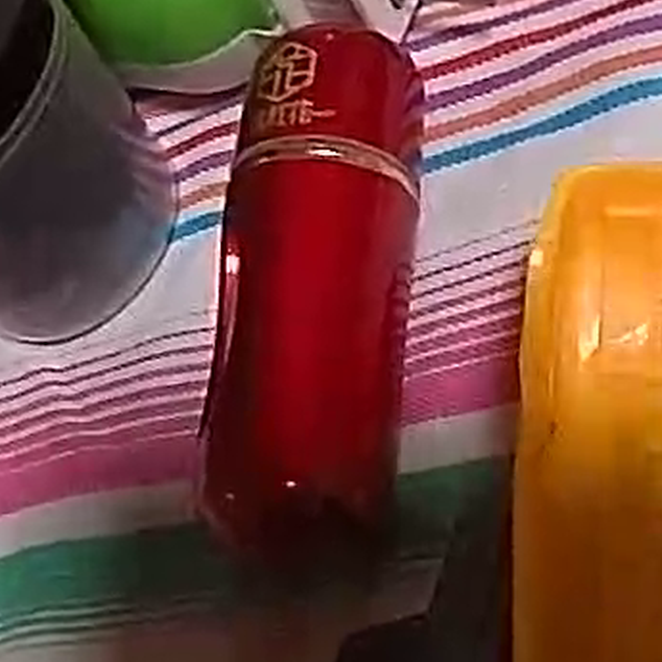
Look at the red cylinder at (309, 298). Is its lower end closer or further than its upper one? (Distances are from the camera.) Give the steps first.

Ends: lower (291, 571); upper (340, 25)
Axis, upper to lower (right, down, forward): (-0.08, 0.96, -0.26)
Result: closer

